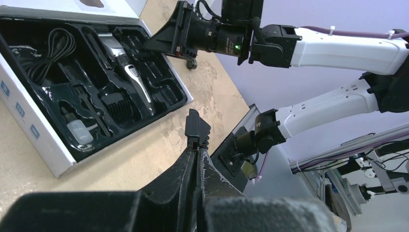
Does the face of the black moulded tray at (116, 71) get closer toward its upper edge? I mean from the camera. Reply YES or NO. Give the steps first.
Normal (right, down, forward): x=0.72, y=-0.43, z=-0.55
Result: NO
